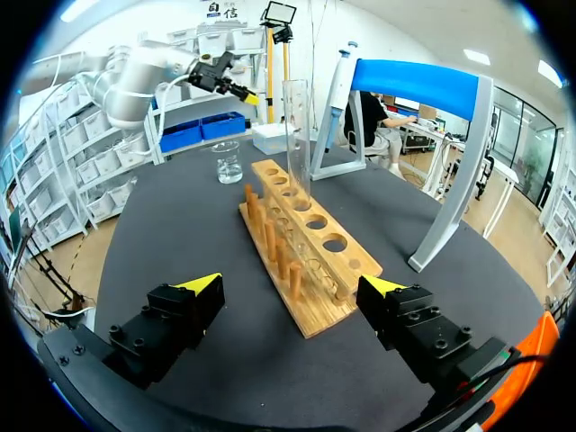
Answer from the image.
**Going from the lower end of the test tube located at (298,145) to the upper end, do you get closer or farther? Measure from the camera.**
Closer

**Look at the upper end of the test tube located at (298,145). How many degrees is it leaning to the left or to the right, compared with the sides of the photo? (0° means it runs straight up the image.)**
4 deg to the left

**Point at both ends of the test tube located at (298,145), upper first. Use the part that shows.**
(293,80) and (302,211)

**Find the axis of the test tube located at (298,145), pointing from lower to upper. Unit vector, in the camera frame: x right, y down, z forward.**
[-0.09, -0.75, -0.66]

